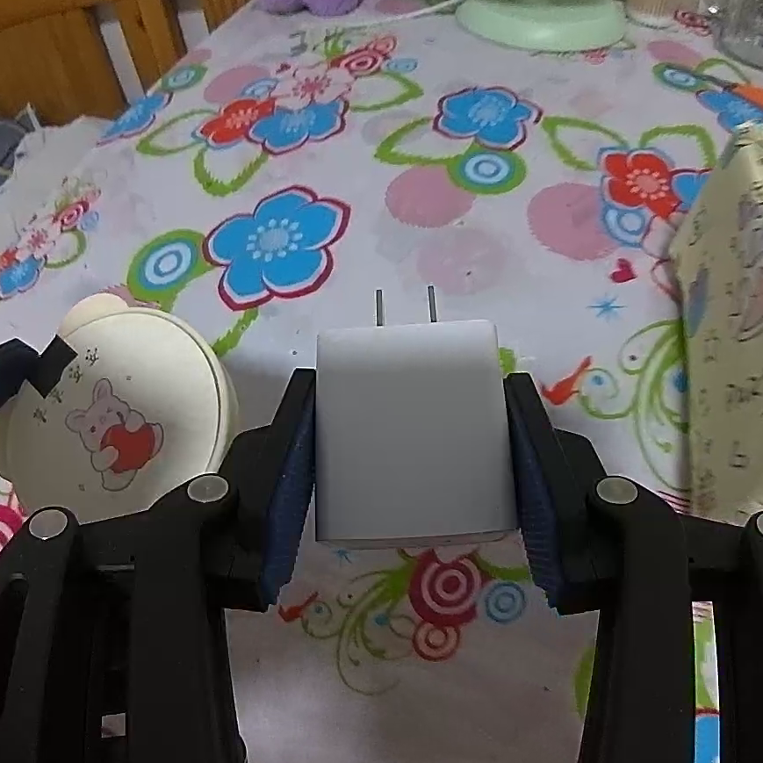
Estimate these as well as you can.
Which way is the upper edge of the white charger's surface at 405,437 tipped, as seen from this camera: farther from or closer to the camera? Farther from the camera.
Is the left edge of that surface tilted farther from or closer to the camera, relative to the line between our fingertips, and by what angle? 4° farther from the camera.
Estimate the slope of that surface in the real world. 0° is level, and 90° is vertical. 9°.
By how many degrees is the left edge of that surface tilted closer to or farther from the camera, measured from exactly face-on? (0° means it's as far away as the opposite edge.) 4° farther from the camera.
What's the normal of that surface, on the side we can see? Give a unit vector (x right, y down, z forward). [-0.11, -0.35, -0.93]
